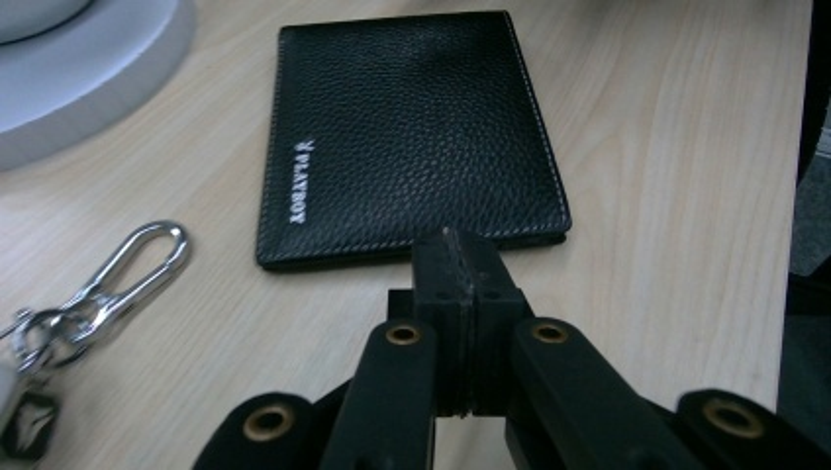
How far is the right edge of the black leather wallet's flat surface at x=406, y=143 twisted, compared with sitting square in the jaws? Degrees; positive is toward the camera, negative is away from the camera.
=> 1
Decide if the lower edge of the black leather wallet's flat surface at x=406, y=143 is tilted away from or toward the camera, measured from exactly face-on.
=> Toward.
